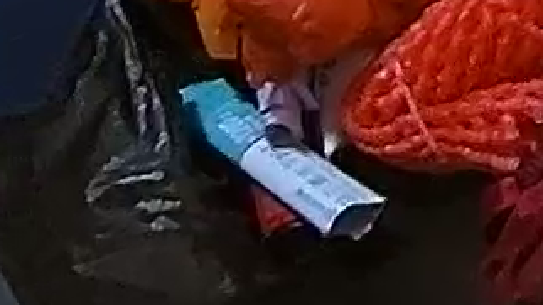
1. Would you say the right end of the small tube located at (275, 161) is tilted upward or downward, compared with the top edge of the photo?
Downward.
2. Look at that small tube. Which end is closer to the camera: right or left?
The right end.
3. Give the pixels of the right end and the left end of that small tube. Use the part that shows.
(366, 232) and (187, 85)
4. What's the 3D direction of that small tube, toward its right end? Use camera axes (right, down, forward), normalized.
(0.51, 0.45, -0.73)
